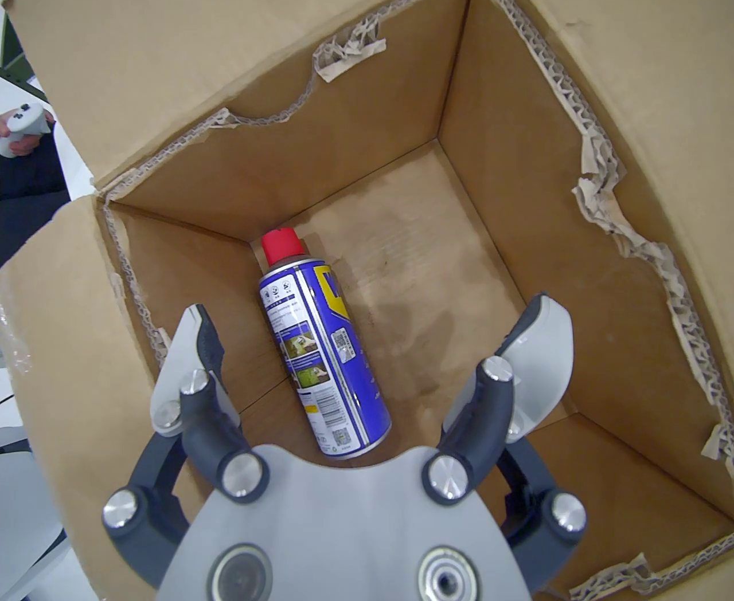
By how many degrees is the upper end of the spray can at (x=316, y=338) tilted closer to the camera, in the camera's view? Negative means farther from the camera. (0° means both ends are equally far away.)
0
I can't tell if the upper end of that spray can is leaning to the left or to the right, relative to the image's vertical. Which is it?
Left
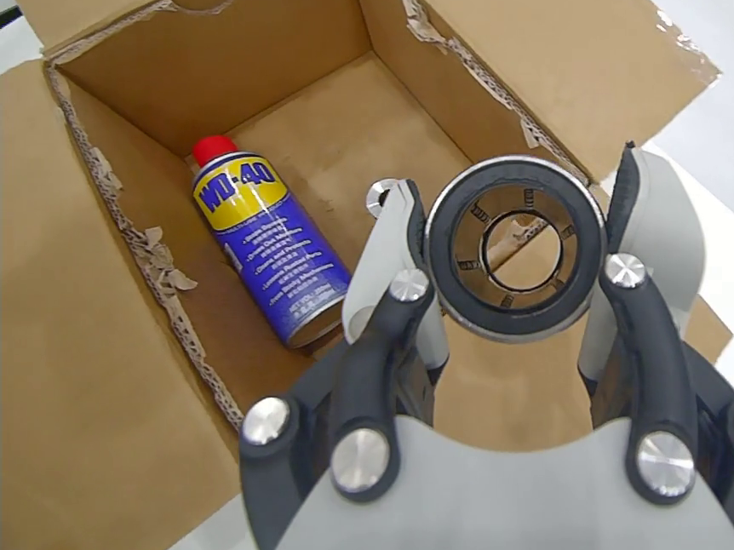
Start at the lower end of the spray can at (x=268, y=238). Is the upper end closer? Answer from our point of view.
No
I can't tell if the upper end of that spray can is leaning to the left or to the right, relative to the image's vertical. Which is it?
Left
